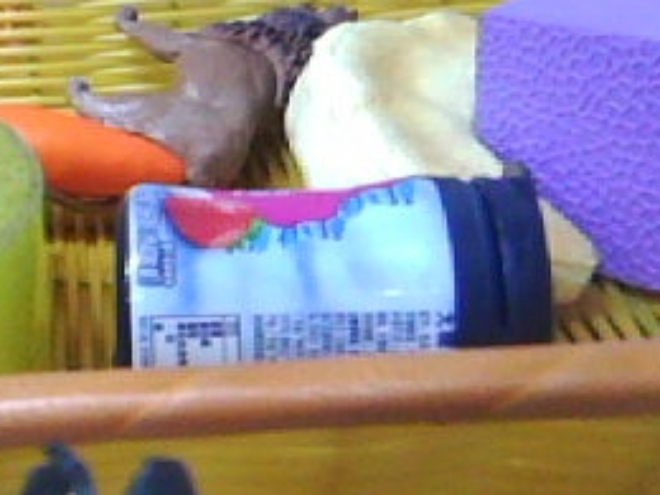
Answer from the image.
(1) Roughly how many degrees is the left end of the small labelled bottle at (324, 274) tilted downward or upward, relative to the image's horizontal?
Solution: down by 3 degrees
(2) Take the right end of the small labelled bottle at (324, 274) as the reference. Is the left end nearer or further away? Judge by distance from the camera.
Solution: nearer
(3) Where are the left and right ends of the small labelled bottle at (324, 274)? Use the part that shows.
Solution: (113, 283) and (550, 264)
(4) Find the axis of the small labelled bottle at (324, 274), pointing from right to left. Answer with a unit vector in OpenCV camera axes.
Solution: [-0.99, 0.05, -0.15]
